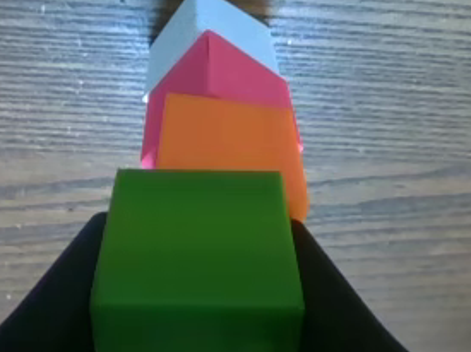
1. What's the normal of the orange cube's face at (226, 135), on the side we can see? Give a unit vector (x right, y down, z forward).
x=0.25, y=-0.60, z=-0.76
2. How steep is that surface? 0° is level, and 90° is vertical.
81°.
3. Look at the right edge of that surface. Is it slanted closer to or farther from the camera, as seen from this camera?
Farther from the camera.
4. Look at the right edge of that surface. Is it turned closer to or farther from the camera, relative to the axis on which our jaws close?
Farther from the camera.
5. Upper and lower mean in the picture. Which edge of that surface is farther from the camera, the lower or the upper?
The upper edge.
